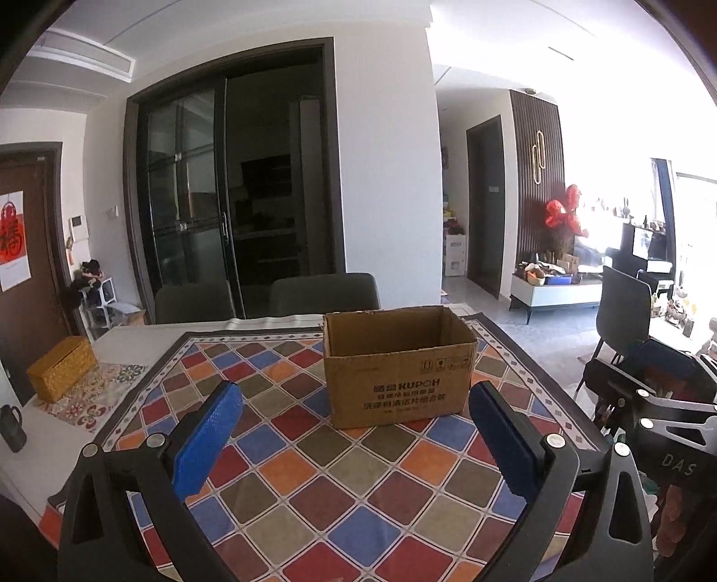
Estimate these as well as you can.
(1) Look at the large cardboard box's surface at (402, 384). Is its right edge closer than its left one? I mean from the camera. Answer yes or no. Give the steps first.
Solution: Normal (right, down, forward): x=0.09, y=0.34, z=-0.93
Result: no
